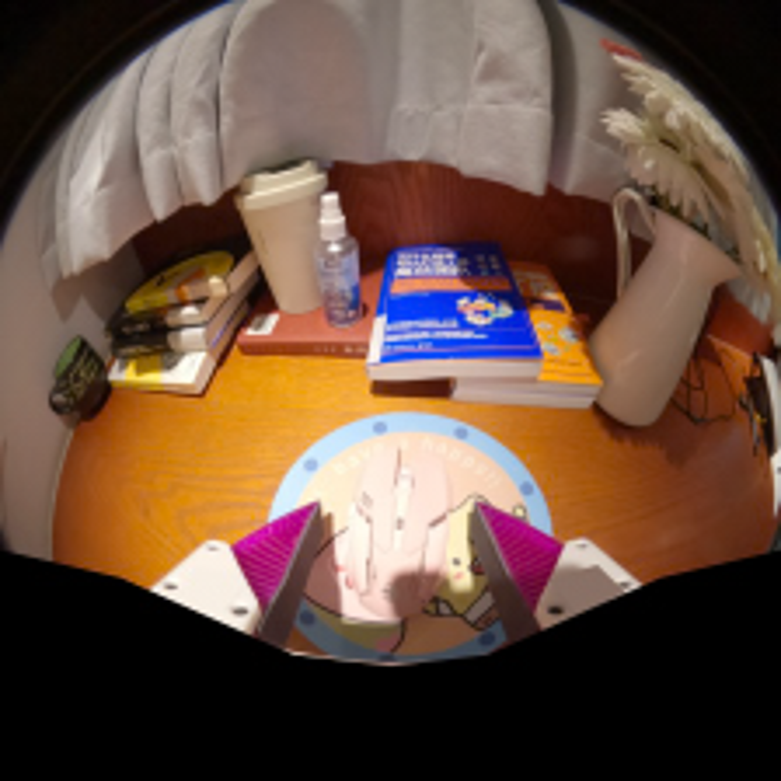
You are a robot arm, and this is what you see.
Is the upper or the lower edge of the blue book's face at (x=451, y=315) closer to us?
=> lower
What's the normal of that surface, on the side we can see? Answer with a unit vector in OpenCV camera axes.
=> (-0.15, -0.61, -0.78)
